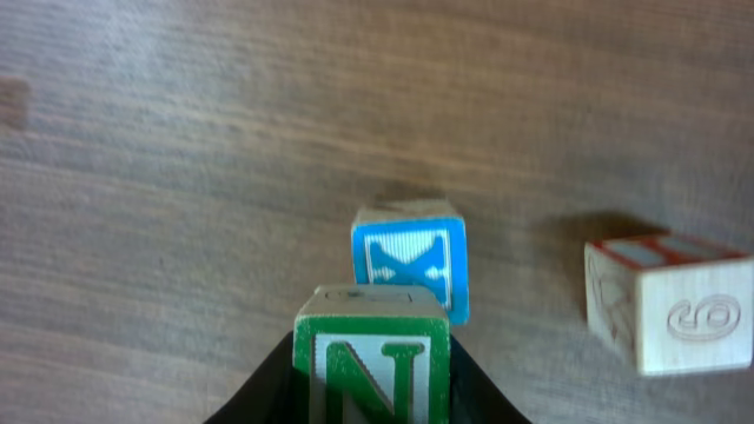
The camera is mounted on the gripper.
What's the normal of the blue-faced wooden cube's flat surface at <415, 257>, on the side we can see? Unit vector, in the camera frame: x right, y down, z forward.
(-0.02, 0.16, -0.99)
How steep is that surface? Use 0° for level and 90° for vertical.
2°
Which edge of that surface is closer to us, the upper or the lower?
the upper edge
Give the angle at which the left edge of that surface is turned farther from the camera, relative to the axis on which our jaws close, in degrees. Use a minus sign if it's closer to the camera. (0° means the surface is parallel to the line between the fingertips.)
1
